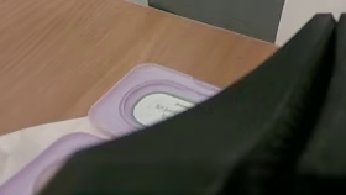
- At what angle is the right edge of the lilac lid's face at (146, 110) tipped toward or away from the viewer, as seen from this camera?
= away by 7 degrees
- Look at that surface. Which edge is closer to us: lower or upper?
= lower
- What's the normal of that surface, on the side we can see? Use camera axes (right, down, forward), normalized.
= [0.13, -0.67, -0.73]
